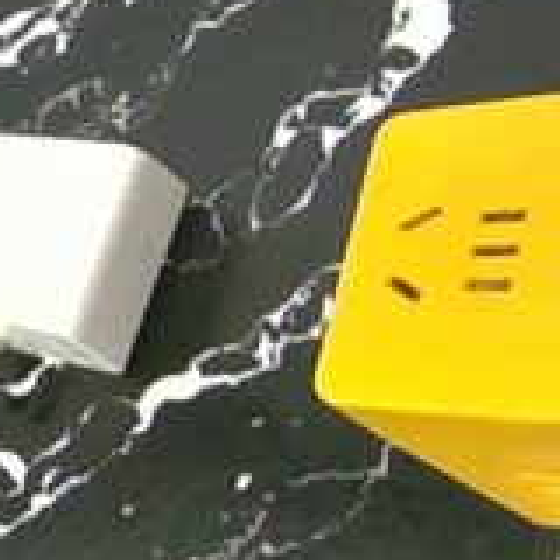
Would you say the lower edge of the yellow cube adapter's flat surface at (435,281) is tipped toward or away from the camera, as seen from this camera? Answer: Toward.
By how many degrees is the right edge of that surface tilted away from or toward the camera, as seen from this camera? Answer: Toward by 37°.
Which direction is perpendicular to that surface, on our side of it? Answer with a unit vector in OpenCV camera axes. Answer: x=-0.61, y=-0.37, z=-0.70
